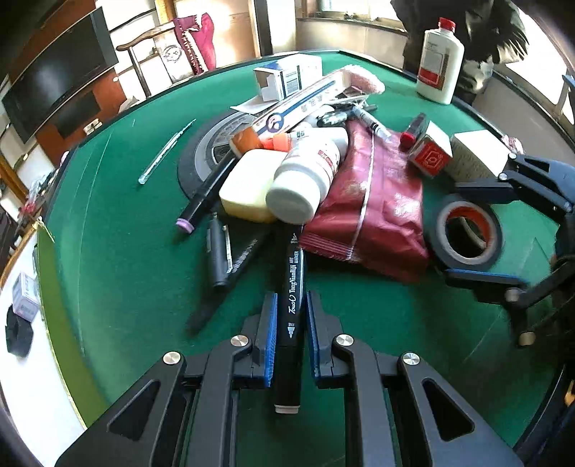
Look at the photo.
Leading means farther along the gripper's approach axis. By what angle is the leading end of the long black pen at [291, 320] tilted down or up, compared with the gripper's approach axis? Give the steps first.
Ends: upper [296, 225]; lower [285, 413]
Axis, lower to upper (right, down, forward): [0.06, -0.84, 0.53]
Fingers: [-0.01, -0.22, 0.98]
Result: Up by 45 degrees.
